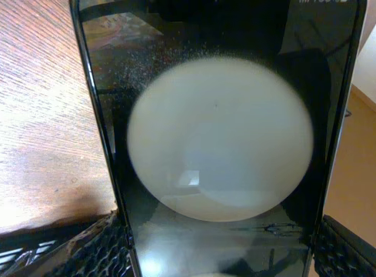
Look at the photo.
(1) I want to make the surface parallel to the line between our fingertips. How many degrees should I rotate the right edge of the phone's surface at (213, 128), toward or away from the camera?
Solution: turn it 3 degrees toward the camera
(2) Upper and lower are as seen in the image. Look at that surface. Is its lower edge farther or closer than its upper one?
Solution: farther
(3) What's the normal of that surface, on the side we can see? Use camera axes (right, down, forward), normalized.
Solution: x=-0.08, y=0.39, z=-0.92
